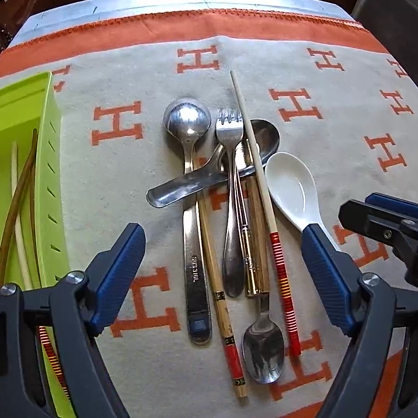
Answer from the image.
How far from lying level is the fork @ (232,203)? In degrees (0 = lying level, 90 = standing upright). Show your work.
Ends: lower (233,297); upper (229,108)
Axis, upper to lower (right, down, forward): (-0.01, 0.97, -0.24)
Up: (0.07, -0.35, -0.93)
Result: 7 degrees
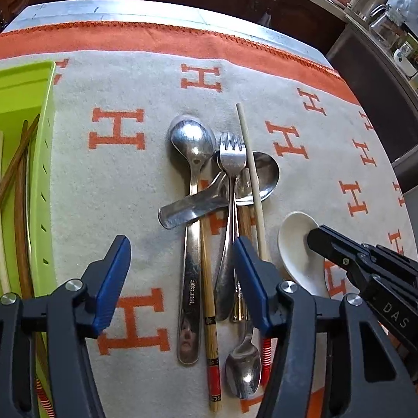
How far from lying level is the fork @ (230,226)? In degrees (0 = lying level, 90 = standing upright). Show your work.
Ends: lower (221,320); upper (233,132)
Axis, upper to lower (right, down, forward): (-0.08, 0.96, -0.28)
Up: (0.33, -0.34, -0.88)
Result: 6 degrees
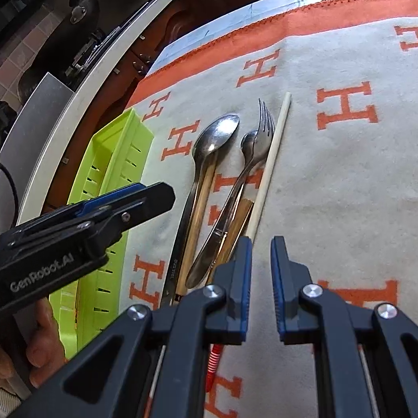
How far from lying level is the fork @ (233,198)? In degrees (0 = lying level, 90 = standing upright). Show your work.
Ends: upper (278,107); lower (191,289)
Axis, lower to upper (right, down, forward): (0.44, -0.89, 0.09)
Up: (-0.61, -0.35, -0.71)
Result: 1 degree
